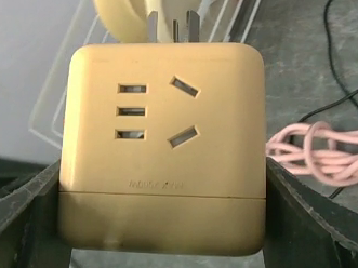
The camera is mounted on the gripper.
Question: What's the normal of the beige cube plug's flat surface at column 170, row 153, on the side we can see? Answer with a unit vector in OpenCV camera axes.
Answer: [-0.02, -0.12, -0.99]

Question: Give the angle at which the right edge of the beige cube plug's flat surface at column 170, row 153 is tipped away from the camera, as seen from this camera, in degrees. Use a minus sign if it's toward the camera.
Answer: -2

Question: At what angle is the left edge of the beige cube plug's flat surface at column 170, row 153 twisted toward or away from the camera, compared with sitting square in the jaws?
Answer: Away by 2°

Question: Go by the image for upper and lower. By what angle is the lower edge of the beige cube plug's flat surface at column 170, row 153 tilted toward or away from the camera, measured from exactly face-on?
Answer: Toward by 4°

